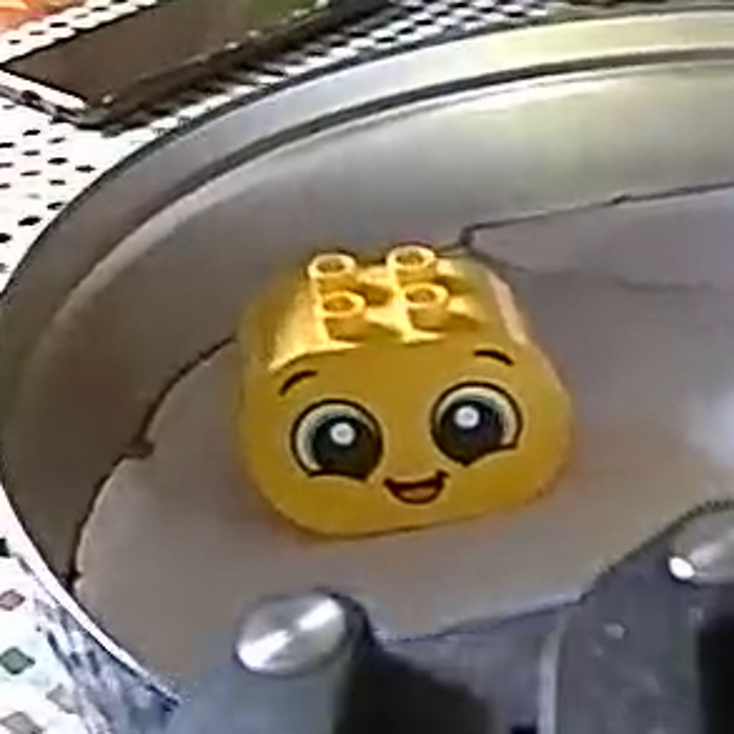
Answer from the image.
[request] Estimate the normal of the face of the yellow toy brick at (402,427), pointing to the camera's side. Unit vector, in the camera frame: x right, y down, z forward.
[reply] x=0.12, y=0.43, z=-0.89
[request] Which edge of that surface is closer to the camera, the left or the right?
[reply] left
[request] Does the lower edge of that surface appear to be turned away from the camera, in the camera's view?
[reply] yes
